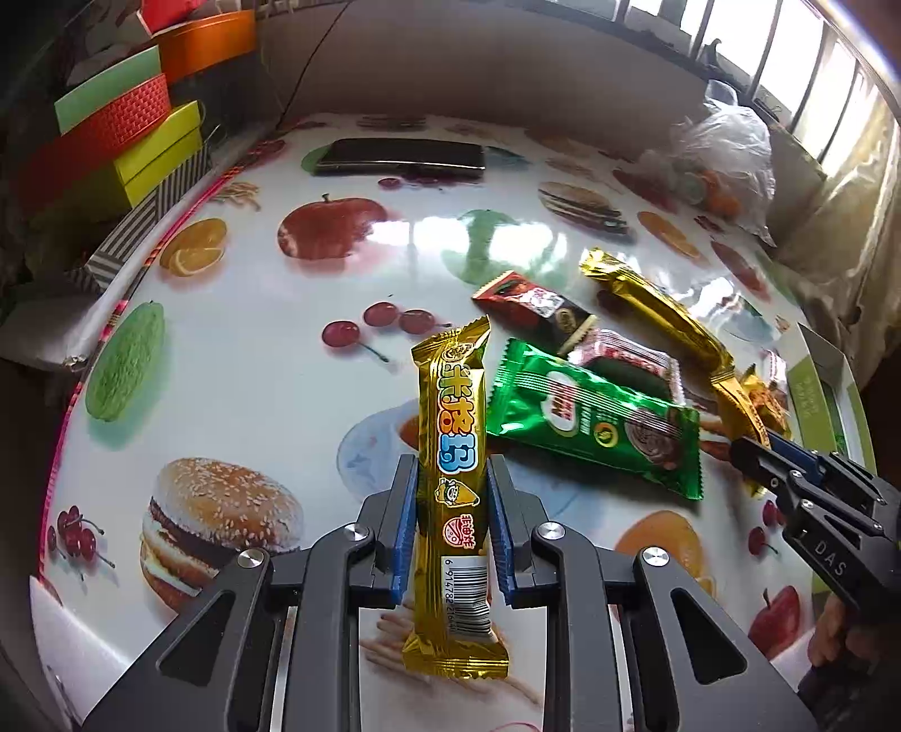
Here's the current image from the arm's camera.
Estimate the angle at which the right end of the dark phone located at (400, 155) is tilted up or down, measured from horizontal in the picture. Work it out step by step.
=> Ends: right (485, 162); left (315, 157)
Result: down by 2°
